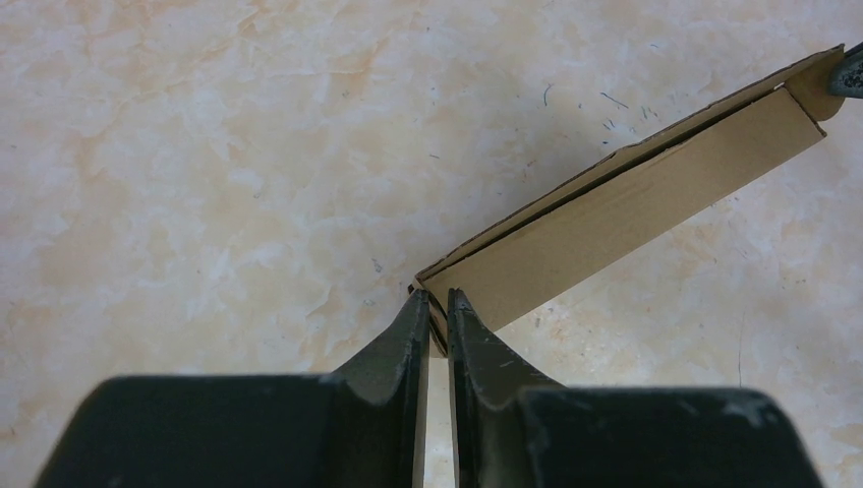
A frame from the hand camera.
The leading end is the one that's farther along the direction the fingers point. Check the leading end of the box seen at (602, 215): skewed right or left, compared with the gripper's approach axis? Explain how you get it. Ends: right (859, 68); left (420, 320)
Axis, left to right (right, down, forward): [0.87, -0.47, 0.16]
Fingers: [0.01, -0.76, 0.65]
Result: Right.
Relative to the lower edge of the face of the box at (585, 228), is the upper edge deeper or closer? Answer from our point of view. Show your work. Normal (right, down, forward): [0.13, -0.11, -0.99]
Result: Deeper.
